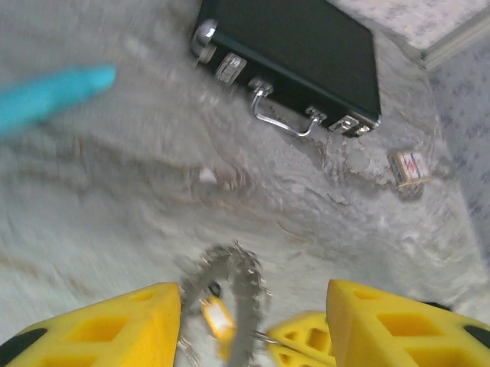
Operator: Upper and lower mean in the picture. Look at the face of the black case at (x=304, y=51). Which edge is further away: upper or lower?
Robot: the upper edge
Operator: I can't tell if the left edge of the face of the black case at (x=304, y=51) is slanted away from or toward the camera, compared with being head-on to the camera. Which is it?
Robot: toward the camera
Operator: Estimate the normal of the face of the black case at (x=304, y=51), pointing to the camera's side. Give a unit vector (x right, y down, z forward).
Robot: x=0.47, y=-0.29, z=-0.83
